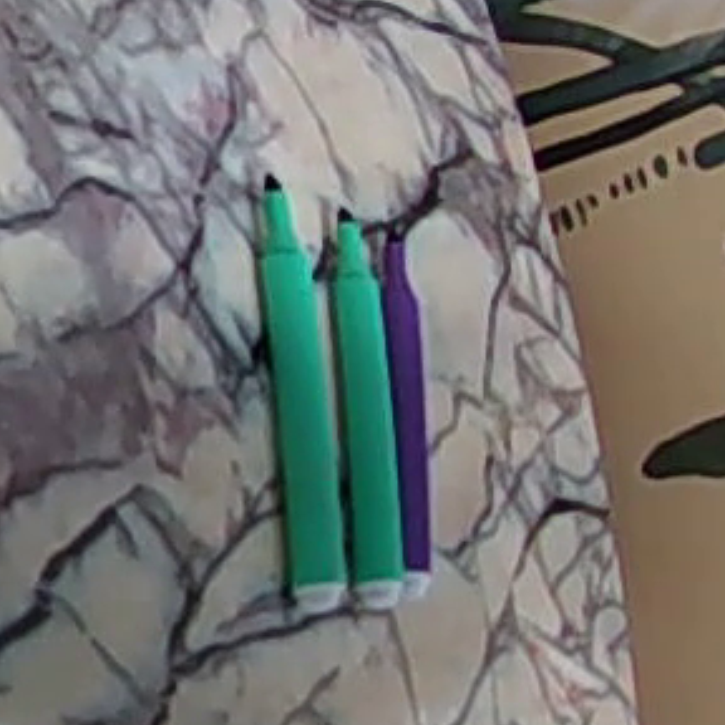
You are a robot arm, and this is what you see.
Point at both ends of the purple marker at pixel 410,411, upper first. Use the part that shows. 391,228 and 420,595
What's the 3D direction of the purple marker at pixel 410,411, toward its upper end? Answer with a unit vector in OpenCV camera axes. x=-0.07, y=-0.91, z=0.41
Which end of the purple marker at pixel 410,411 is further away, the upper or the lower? the upper end
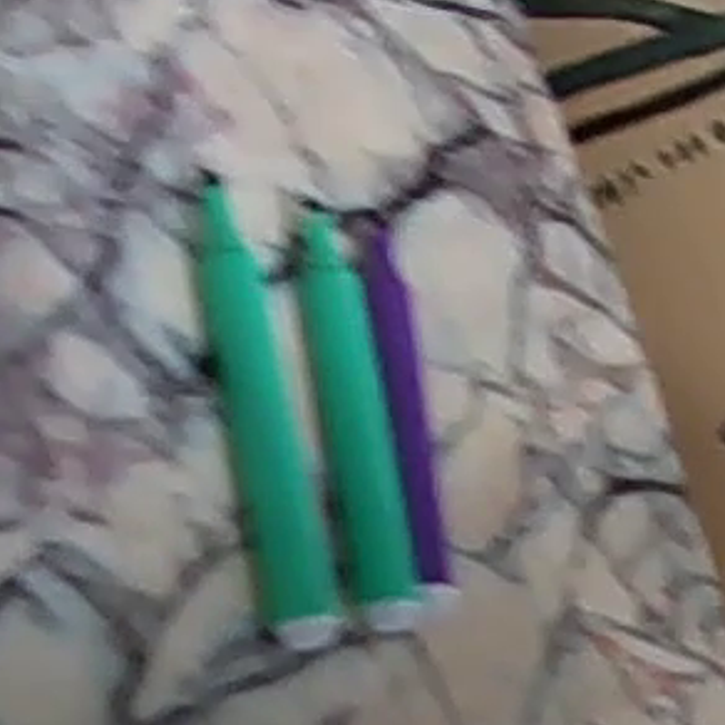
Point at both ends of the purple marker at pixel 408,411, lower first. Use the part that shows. 439,596 and 374,228
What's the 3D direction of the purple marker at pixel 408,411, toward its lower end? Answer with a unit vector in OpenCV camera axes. x=0.15, y=0.89, z=-0.42
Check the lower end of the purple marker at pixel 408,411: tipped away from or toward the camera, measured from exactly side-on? toward
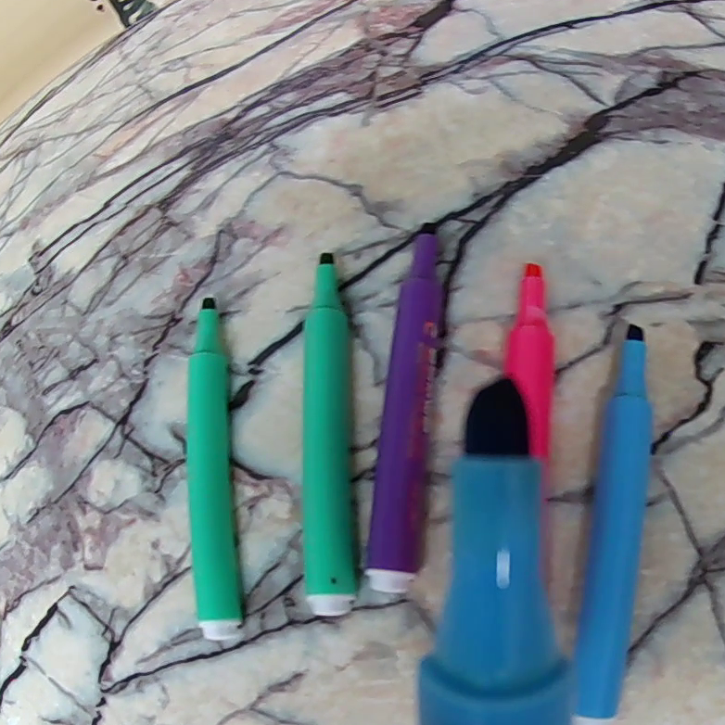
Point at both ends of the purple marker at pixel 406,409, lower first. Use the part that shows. 391,593 and 428,226
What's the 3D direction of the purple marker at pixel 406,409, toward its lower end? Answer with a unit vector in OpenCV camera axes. x=-0.12, y=0.93, z=-0.34
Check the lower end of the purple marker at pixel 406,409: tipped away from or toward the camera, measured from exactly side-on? toward
